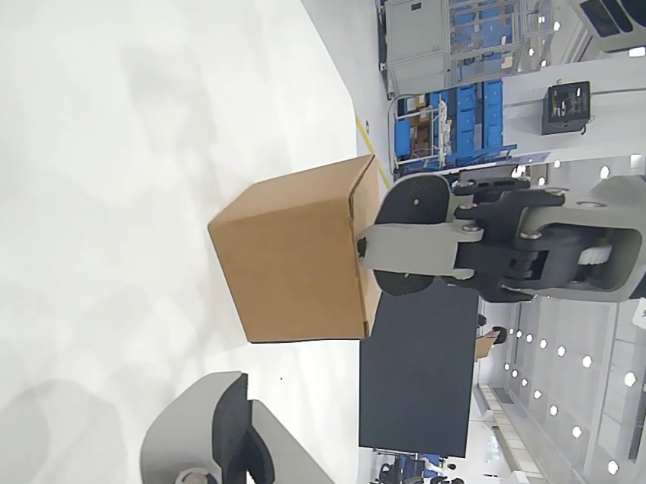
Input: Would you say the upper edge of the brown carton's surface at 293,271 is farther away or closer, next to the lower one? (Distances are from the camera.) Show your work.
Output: Normal (right, down, forward): [-0.20, 0.36, -0.91]
Result: closer
